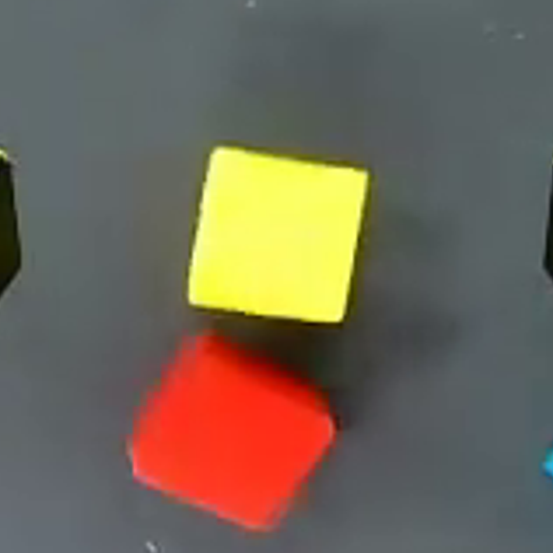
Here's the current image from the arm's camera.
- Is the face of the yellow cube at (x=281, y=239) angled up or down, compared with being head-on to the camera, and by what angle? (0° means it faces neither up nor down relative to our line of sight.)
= Down by 6 degrees.
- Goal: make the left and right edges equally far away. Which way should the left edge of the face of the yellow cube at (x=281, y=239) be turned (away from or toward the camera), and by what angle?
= Turn it away from the camera by 5 degrees.
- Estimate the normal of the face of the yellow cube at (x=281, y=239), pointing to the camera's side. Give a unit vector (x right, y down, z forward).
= [0.07, 0.15, -0.99]
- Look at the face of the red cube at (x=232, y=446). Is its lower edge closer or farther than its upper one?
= Farther.
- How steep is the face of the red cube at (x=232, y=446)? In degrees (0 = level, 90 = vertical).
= 2 degrees.
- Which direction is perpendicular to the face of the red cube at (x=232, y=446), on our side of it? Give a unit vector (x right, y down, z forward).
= [0.08, 0.18, -0.98]
